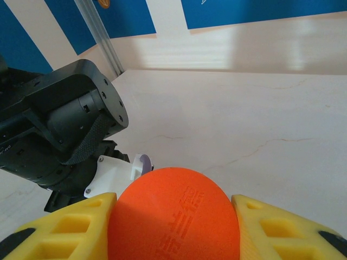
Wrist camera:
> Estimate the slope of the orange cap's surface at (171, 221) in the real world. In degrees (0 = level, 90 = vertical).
27°
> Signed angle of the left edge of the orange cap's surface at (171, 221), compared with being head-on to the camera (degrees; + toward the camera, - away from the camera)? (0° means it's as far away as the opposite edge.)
2
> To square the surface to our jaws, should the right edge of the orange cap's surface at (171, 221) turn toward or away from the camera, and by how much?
turn it toward the camera by 2°
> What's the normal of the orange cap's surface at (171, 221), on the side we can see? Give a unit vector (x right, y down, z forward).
[0.04, -0.52, -0.86]
